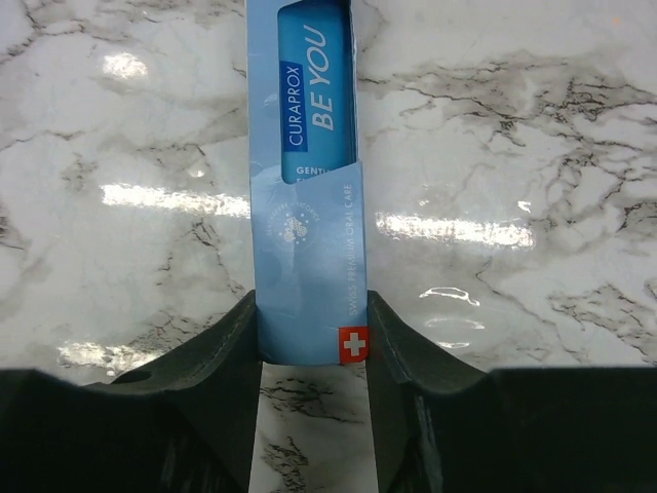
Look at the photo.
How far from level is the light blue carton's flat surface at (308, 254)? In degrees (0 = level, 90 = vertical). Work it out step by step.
Normal (right, down, forward): x=-0.01, y=-0.07, z=-1.00
Up: x=-0.02, y=-0.09, z=-1.00
Result: 1°
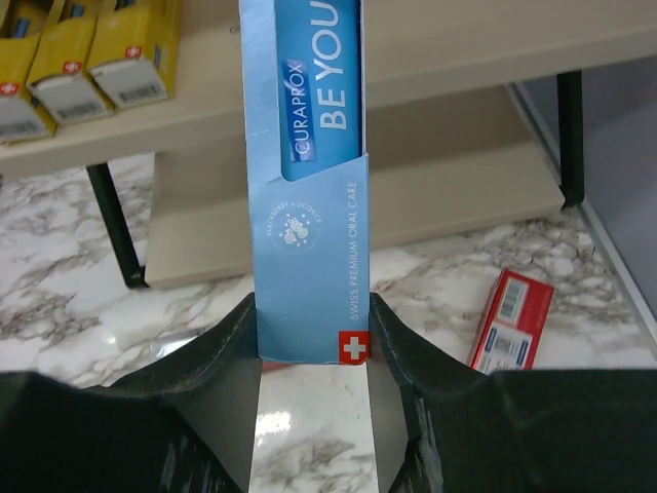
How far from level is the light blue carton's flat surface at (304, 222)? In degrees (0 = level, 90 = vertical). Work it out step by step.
Normal (right, down, forward): x=0.04, y=0.12, z=-0.99
Up: x=-0.11, y=-0.46, z=-0.88
Result: 35°
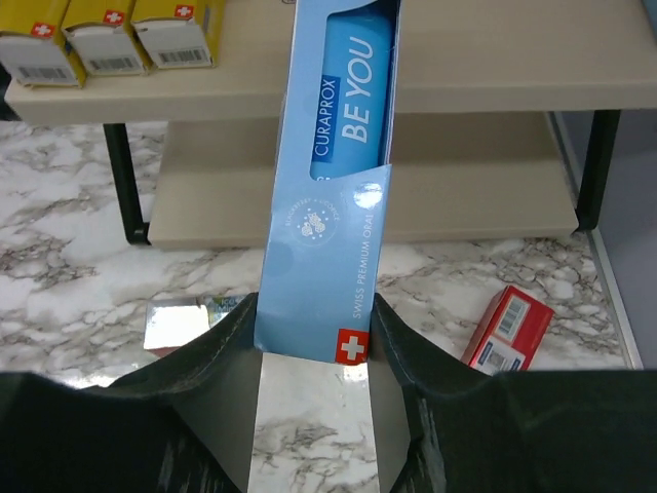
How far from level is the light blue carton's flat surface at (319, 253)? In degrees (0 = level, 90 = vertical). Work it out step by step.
Normal (right, down, forward): x=0.00, y=-0.05, z=-1.00
Up: x=-0.01, y=-0.39, z=-0.92
Result: 20°
